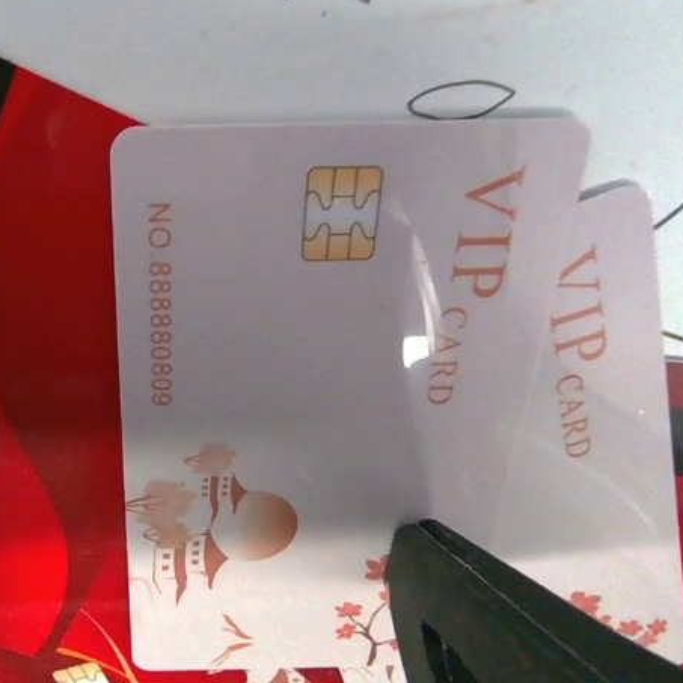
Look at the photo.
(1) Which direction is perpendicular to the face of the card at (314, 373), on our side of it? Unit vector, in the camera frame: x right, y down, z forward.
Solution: (0.25, 0.43, -0.87)
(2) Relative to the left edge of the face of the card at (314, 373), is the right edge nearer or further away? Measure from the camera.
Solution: Further away
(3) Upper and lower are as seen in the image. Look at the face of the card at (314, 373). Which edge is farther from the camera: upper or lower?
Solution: Lower
